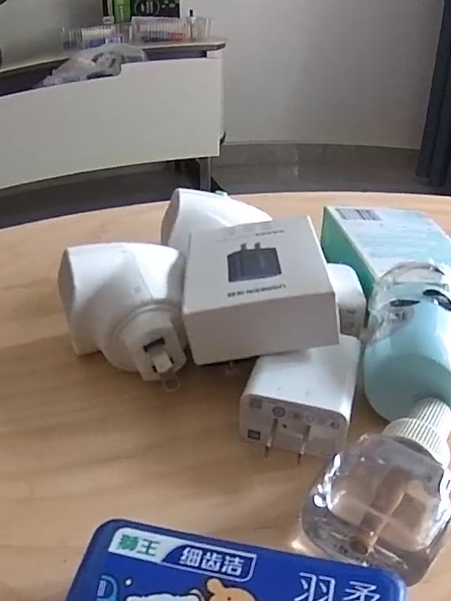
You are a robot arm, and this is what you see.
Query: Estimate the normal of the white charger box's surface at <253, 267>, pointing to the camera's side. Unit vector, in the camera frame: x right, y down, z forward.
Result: [-0.19, -0.83, -0.52]
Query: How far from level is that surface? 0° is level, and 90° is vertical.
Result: 11 degrees
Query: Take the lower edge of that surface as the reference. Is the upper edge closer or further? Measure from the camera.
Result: further
